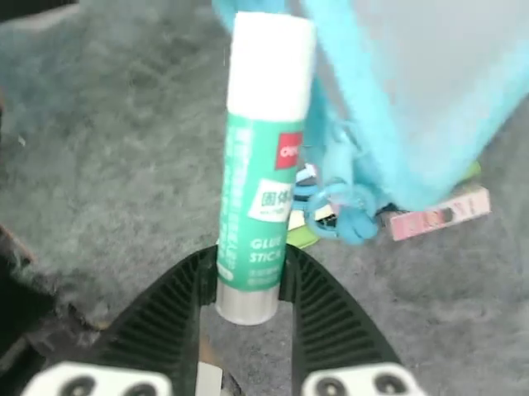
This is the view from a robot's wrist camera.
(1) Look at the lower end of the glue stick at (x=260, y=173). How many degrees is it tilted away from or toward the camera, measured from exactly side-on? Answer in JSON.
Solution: {"direction": "away", "degrees": 26}
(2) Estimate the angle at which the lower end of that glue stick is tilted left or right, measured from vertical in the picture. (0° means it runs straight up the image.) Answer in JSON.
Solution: {"direction": "left", "degrees": 5}
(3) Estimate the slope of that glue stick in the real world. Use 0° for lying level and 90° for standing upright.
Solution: 9 deg
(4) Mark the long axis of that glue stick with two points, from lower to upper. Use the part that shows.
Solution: (x=246, y=325) and (x=274, y=13)
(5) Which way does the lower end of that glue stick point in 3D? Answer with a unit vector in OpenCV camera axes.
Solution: x=-0.09, y=0.90, z=0.43
